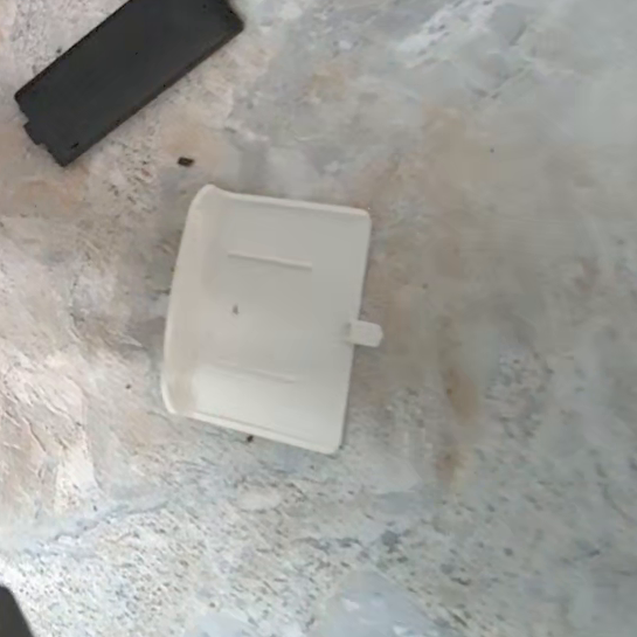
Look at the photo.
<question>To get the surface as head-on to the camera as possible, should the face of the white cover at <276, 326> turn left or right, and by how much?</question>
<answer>0°</answer>
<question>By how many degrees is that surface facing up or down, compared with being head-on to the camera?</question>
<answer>4° up</answer>
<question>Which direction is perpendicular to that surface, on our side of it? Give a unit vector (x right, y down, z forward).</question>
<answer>(0.04, -0.08, -1.00)</answer>
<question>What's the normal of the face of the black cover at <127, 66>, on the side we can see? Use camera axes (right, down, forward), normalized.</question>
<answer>(0.00, -0.08, -1.00)</answer>
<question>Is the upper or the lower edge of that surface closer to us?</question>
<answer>The lower edge</answer>
